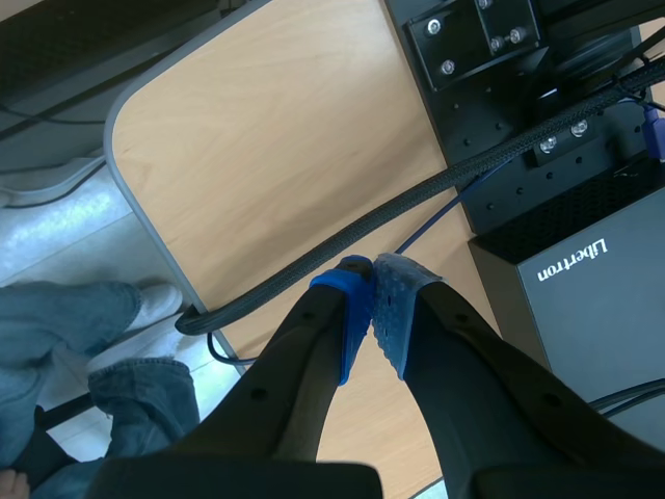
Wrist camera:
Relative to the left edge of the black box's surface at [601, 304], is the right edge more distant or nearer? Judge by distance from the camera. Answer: more distant
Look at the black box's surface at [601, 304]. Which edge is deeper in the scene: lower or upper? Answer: the lower edge
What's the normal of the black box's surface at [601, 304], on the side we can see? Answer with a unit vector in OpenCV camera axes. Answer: x=0.14, y=0.24, z=-0.96
